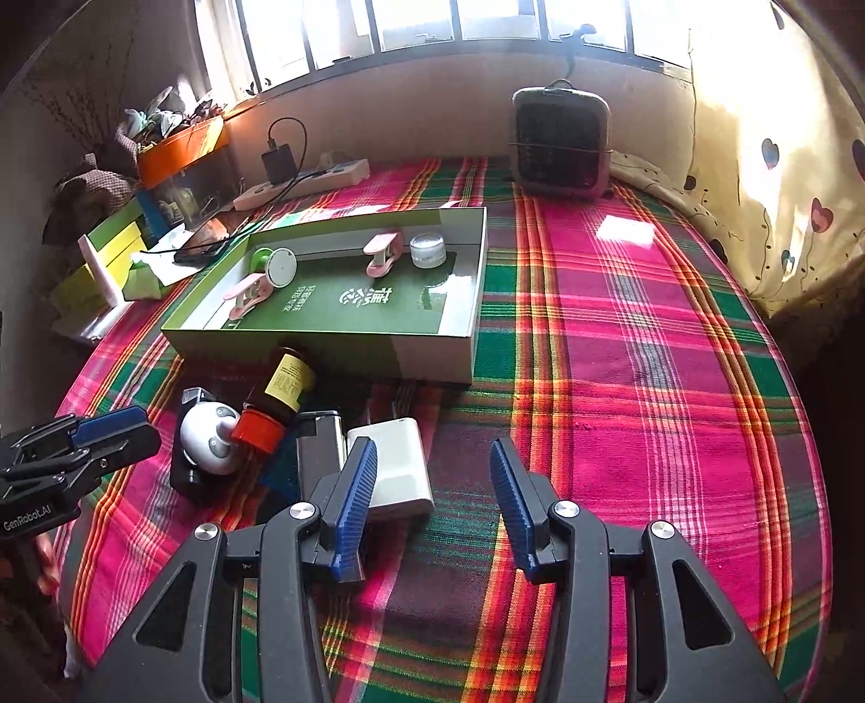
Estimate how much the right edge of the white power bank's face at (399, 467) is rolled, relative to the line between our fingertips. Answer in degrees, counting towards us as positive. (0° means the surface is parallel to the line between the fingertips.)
2
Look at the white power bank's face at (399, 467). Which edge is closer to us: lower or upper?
The lower edge
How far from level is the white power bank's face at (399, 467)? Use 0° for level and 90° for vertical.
7°
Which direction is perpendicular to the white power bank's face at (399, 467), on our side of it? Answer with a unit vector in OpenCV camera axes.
[-0.02, -0.73, -0.68]
